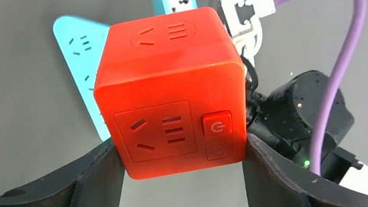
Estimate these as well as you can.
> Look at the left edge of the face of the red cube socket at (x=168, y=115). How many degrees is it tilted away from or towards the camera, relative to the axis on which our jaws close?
towards the camera by 6 degrees
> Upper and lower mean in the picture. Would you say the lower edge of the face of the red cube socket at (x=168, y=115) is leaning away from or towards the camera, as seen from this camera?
away from the camera
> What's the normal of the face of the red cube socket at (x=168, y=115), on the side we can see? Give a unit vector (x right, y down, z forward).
(0.10, 0.57, -0.82)
